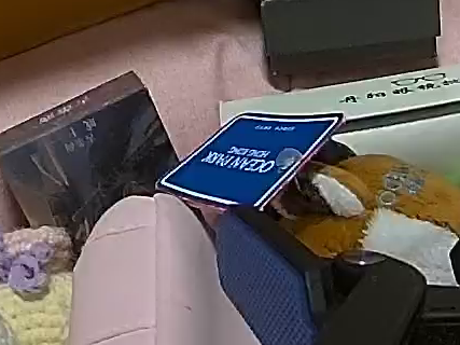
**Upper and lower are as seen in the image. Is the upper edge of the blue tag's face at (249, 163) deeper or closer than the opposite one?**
deeper

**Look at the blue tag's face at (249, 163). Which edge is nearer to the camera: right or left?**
right

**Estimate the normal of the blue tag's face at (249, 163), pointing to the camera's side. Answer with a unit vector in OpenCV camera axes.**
[-0.42, -0.83, -0.37]

